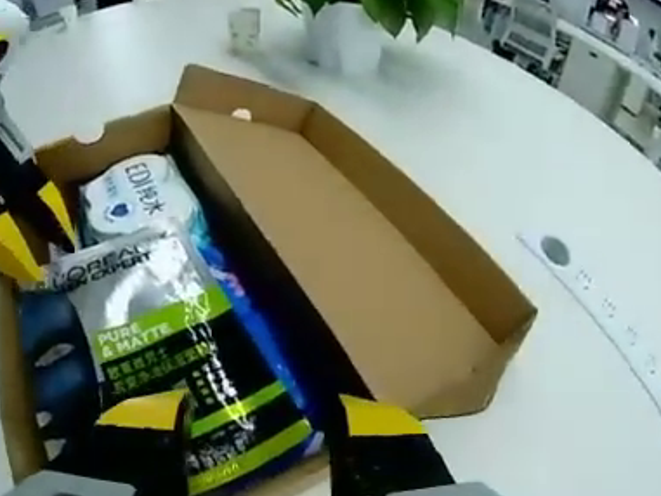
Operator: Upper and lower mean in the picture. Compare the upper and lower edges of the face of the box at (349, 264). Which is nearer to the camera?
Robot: lower
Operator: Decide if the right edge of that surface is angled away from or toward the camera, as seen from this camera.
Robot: away
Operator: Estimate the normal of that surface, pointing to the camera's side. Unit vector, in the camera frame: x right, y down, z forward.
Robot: x=0.52, y=-0.74, z=-0.43
